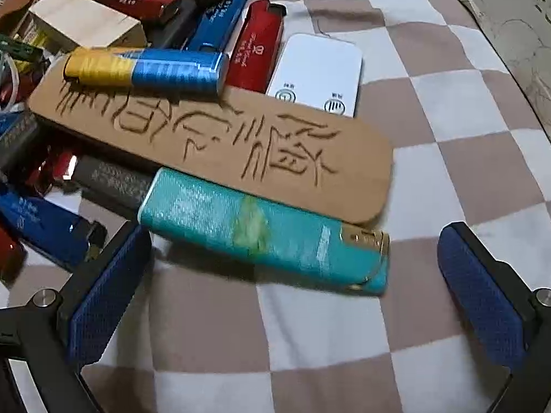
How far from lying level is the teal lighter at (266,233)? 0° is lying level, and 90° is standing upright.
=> 8°
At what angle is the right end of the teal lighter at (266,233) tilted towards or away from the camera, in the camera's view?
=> towards the camera by 5°
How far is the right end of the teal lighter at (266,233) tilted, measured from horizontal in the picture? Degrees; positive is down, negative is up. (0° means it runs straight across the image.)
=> 17
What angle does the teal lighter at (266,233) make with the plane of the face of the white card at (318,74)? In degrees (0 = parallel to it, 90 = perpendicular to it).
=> 3°
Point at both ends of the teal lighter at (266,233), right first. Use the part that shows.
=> (391,266) and (145,190)
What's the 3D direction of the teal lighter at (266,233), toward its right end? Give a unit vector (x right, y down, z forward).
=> (0.96, 0.29, -0.07)
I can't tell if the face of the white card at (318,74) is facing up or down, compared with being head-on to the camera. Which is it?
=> up
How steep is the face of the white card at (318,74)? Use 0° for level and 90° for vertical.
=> 4°
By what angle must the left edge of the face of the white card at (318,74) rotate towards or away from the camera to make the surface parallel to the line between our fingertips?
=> turn it away from the camera by 1°
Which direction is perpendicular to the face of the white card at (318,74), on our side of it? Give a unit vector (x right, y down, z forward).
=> (-0.03, -0.36, -0.93)
